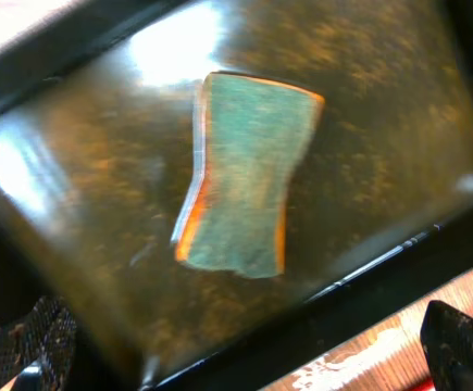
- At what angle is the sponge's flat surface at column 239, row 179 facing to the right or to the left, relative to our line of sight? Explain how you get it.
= Normal (right, down, forward): [0.06, 0.21, -0.98]
Result: To the right by 4 deg.
